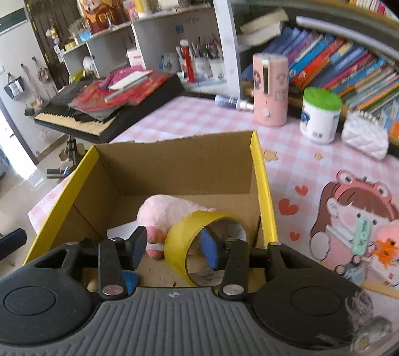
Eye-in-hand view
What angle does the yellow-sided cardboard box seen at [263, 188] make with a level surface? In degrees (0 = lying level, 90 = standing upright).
1 deg
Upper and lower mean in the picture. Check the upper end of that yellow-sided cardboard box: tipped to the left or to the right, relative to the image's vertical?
left
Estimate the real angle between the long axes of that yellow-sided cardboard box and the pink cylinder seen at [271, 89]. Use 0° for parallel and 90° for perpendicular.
90 deg
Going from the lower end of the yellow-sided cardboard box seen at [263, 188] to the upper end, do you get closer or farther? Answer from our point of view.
farther
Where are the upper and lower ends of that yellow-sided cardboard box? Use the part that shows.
[251, 131] and [270, 246]
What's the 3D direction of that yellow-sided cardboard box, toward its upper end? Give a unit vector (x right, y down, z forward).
(0.08, -0.70, 0.71)
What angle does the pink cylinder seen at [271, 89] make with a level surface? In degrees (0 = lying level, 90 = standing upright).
88 deg
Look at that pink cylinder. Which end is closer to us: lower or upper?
upper
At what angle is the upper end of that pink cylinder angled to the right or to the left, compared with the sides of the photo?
1 deg left
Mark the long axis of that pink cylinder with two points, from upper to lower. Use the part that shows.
[269, 53] and [270, 126]
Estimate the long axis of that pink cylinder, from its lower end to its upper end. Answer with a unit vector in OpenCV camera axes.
(-0.14, -0.72, -0.68)
